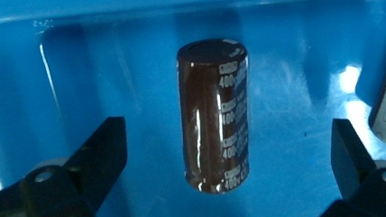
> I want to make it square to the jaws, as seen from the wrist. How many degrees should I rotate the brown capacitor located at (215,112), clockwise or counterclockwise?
0 degrees
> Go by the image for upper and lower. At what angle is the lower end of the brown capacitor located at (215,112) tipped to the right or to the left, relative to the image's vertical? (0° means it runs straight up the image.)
right by 3 degrees
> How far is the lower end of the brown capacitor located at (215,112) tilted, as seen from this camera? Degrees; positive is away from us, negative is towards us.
29
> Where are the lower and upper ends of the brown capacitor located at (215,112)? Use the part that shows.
(219,192) and (211,39)
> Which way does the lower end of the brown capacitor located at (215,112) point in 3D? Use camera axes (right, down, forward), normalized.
(0.08, 0.89, 0.46)
